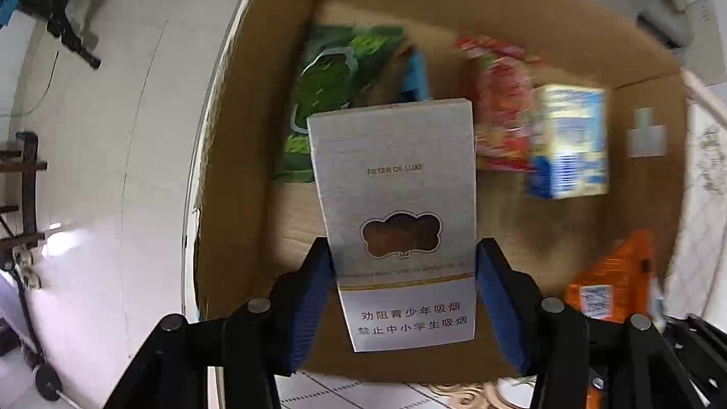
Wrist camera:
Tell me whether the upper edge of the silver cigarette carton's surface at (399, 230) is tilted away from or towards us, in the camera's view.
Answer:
Towards us
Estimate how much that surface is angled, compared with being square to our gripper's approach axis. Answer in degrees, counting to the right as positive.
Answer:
3
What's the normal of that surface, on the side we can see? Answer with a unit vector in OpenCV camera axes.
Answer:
(-0.07, 0.35, -0.94)
